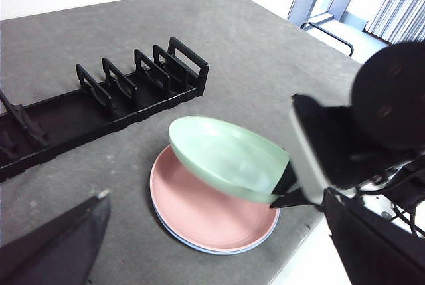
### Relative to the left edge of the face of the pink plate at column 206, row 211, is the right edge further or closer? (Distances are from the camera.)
Further

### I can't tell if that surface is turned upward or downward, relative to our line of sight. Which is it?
Upward

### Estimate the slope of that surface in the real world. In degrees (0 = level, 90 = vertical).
2 deg

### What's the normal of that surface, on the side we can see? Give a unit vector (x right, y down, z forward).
x=0.22, y=-0.68, z=-0.70

